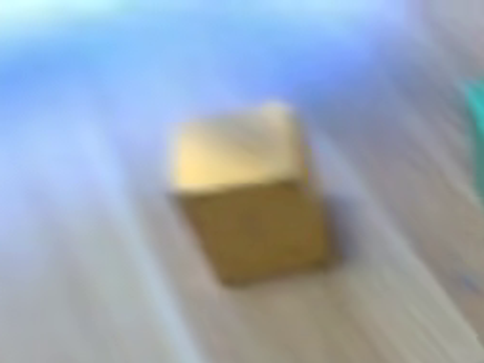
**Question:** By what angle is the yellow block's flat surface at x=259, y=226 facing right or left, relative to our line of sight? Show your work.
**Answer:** Normal (right, down, forward): x=0.05, y=0.57, z=-0.82
Result: Right by 5°.

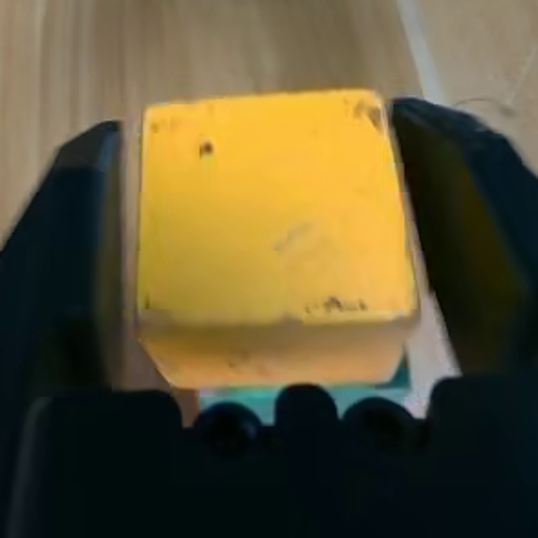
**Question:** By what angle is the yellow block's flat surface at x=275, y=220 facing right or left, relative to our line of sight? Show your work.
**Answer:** Normal (right, down, forward): x=-0.04, y=-0.29, z=-0.96
Result: Left by 2°.

